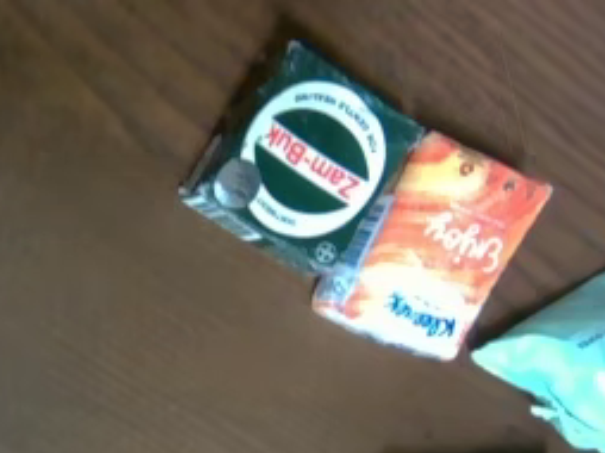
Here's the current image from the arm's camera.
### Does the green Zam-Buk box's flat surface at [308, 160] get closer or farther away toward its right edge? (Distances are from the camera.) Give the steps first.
Normal (right, down, forward): (0.48, 0.02, -0.88)
Result: Farther away.

